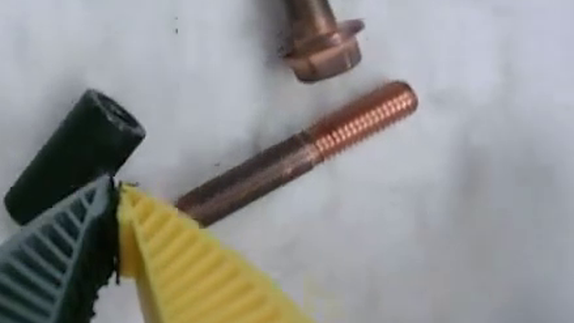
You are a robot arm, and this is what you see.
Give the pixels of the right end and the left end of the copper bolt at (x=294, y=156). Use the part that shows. (x=414, y=91) and (x=182, y=218)
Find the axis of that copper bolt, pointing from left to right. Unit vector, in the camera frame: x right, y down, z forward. [0.86, -0.49, 0.11]
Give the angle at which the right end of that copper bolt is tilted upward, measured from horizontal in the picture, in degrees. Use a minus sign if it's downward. 29
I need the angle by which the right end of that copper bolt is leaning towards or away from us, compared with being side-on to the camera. 8 deg away from us
